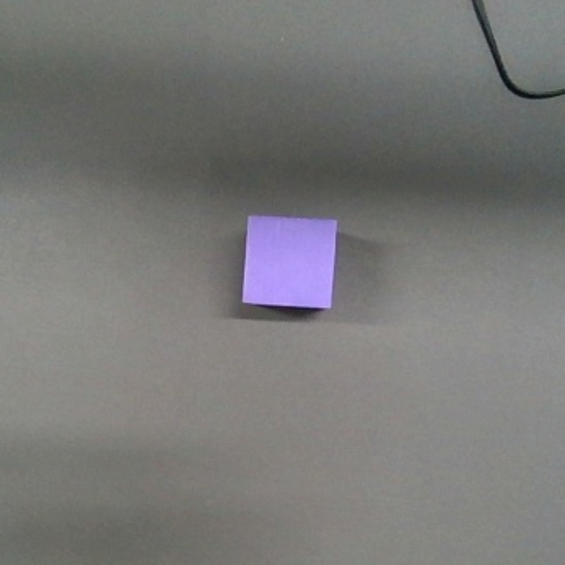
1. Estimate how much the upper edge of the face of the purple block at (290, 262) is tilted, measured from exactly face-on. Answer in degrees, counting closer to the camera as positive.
-3
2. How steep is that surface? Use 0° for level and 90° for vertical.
1 deg
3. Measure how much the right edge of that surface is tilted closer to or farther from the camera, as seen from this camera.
0 deg
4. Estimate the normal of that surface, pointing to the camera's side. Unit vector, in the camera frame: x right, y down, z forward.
[-0.02, -0.03, -1.00]
